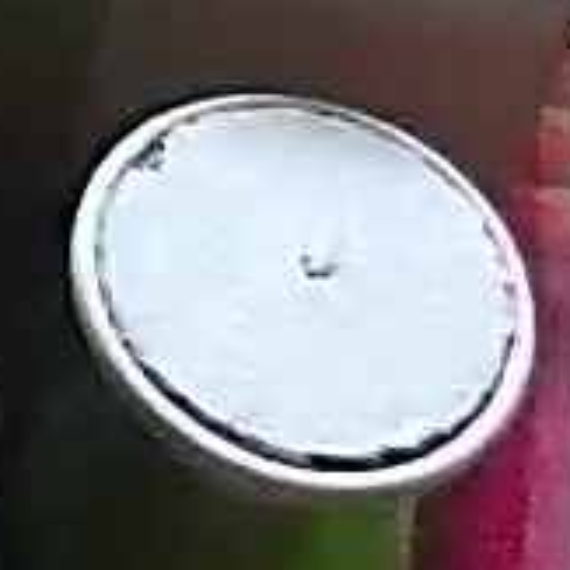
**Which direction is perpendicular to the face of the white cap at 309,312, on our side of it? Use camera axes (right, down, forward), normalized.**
x=0.26, y=-0.60, z=-0.75

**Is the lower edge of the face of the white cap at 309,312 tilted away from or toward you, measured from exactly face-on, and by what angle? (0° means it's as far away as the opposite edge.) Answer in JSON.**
{"direction": "toward", "degrees": 38}

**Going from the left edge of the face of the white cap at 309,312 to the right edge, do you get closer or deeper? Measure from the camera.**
Deeper.

